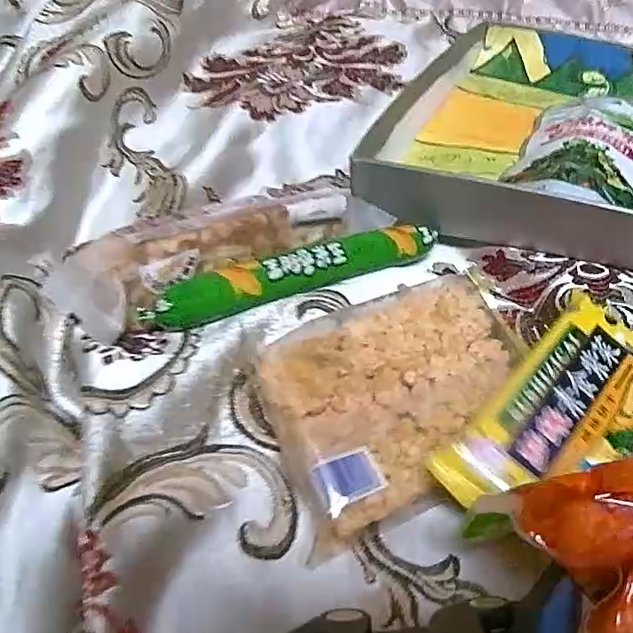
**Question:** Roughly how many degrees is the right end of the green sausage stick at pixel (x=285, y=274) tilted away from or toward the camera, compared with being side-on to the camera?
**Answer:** Away from the camera by 26 deg.

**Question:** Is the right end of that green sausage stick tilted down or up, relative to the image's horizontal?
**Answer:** Up.

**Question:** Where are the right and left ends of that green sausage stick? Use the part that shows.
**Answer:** (x=437, y=236) and (x=138, y=321)

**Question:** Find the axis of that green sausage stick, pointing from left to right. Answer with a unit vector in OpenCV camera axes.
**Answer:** (0.86, -0.25, 0.45)

